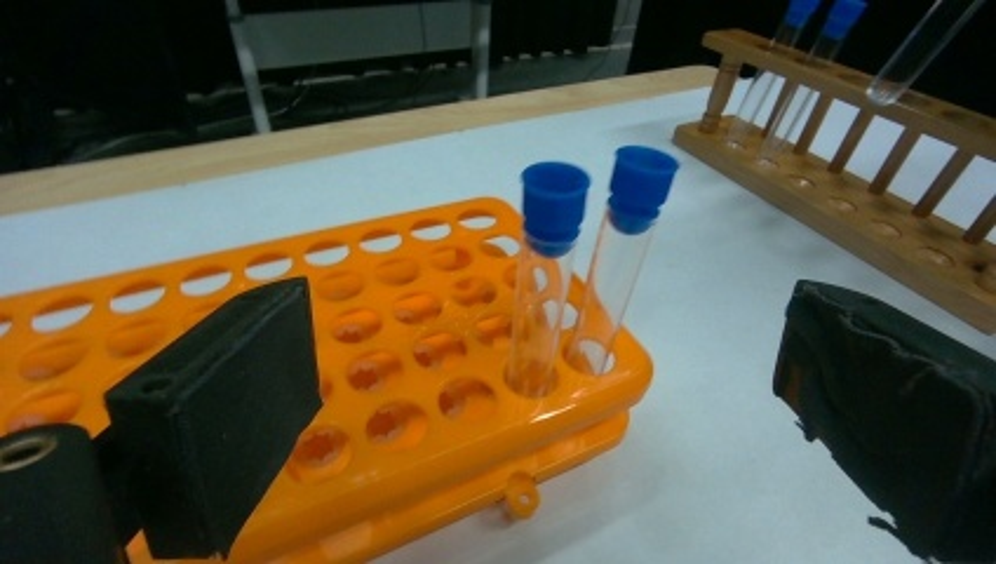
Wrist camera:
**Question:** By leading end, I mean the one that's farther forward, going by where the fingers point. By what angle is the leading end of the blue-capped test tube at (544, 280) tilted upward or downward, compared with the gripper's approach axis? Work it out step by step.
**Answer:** Ends: lower (529, 396); upper (559, 163)
Axis, upper to lower (right, down, forward): (-0.04, 0.75, 0.65)
Fingers: (0.00, -0.30, 0.95)
Result: Downward by 66 degrees

